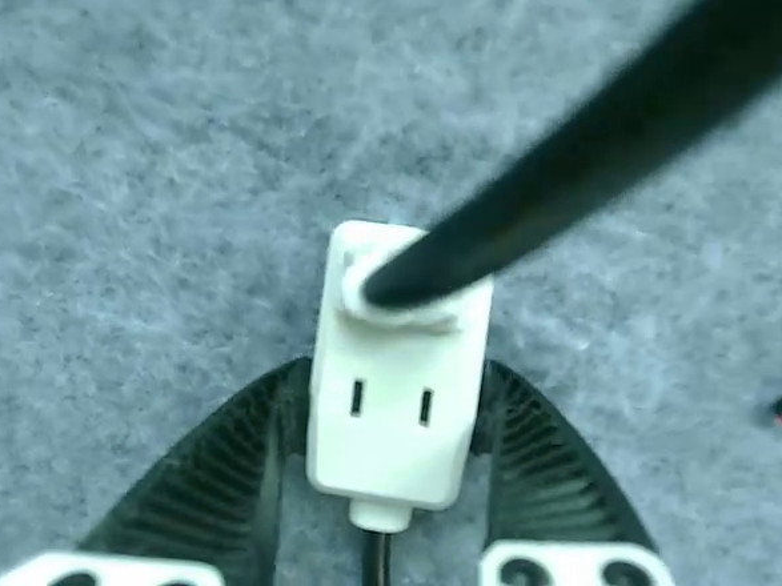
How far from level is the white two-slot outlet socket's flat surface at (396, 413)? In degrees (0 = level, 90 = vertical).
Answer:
1 degree
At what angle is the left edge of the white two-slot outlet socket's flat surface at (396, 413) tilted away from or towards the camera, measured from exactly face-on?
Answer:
Away by 3 degrees
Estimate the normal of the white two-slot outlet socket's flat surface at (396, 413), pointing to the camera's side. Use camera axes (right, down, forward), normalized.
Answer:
x=-0.05, y=0.04, z=-1.00
